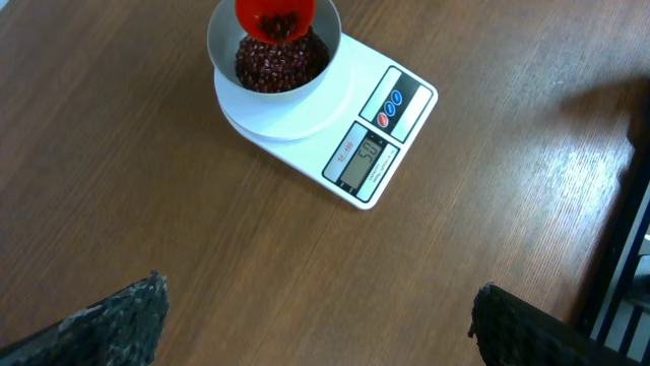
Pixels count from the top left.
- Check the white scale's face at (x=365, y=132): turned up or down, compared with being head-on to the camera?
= Up
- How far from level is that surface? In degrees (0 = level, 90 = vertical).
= 7°
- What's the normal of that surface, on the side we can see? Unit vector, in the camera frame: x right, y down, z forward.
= (0.06, -0.13, -0.99)
